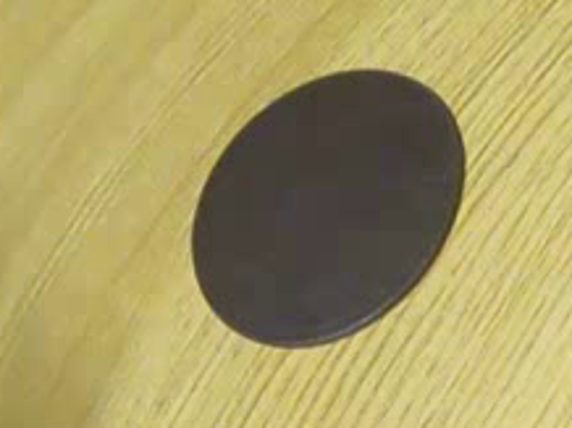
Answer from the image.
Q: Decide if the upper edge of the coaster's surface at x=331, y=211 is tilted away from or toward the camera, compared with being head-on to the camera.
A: away from the camera
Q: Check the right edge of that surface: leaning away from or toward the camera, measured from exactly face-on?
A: toward the camera
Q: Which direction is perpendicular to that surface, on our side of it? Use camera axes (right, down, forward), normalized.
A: [-0.57, -0.43, -0.70]
